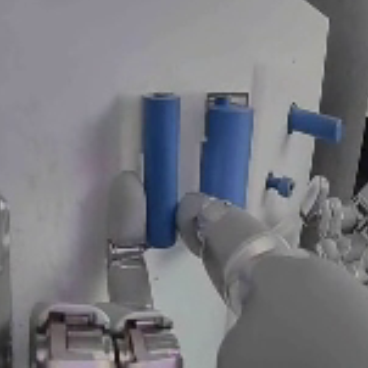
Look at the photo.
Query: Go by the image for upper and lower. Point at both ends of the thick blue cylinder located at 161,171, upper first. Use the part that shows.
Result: 162,93 and 162,247
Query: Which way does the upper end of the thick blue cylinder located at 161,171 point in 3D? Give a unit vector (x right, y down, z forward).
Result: [0.02, -0.96, -0.26]
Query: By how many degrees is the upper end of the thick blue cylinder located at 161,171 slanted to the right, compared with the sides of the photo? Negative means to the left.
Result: 0
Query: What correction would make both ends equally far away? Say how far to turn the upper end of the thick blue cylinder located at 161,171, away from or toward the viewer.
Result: turn it 14° away from the viewer
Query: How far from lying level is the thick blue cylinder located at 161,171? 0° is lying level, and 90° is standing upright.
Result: 0°
